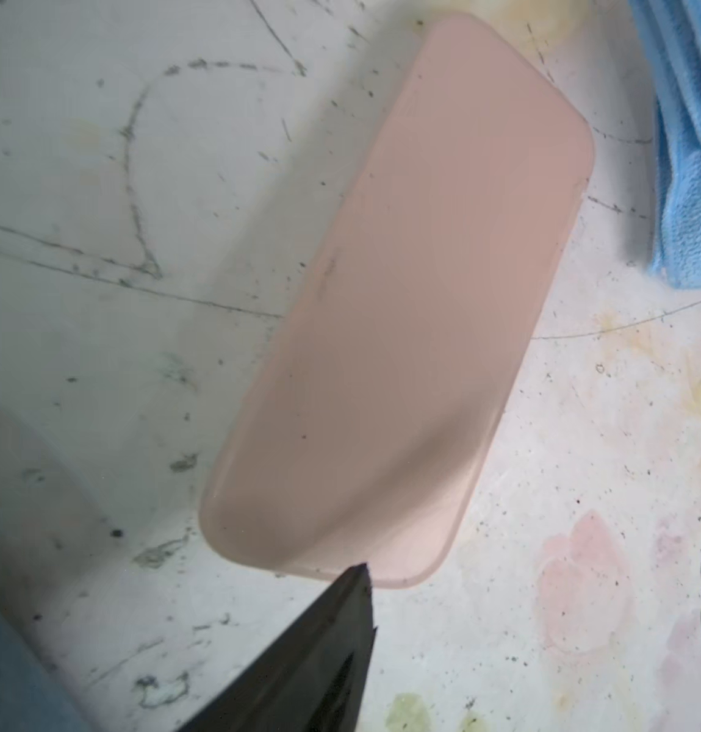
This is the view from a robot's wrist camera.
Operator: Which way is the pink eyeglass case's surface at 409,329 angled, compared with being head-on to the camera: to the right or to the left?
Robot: to the right
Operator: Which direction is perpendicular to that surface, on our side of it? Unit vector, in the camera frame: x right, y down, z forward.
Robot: [0.10, 0.07, -0.99]
